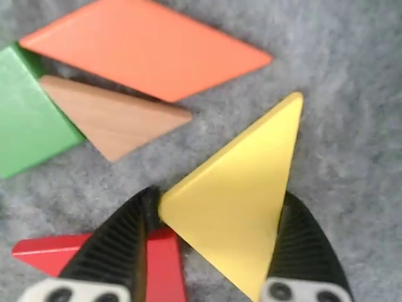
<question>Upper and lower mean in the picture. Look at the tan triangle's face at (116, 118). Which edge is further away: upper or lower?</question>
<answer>lower</answer>
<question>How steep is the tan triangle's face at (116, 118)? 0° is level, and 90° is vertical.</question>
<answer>8 deg</answer>
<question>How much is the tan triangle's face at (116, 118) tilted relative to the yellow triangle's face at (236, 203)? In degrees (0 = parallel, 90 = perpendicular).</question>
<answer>8 deg</answer>
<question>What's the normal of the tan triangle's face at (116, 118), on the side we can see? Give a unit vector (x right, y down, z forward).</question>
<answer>x=0.05, y=0.56, z=-0.83</answer>
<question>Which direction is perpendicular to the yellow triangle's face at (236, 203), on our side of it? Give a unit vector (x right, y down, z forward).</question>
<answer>x=0.02, y=0.44, z=-0.90</answer>
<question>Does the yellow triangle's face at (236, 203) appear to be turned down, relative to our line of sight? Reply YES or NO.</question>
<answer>YES</answer>
